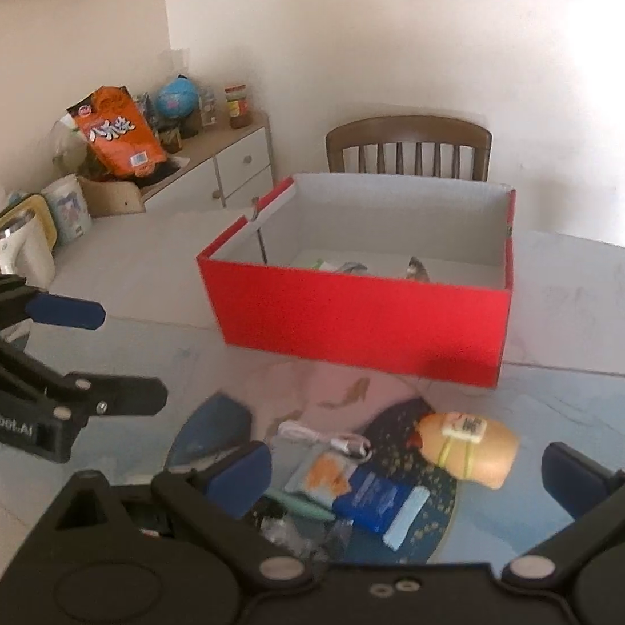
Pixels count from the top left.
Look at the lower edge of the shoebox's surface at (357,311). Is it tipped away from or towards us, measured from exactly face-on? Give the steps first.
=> Normal (right, down, forward): (-0.37, 0.65, -0.66)
Result: away
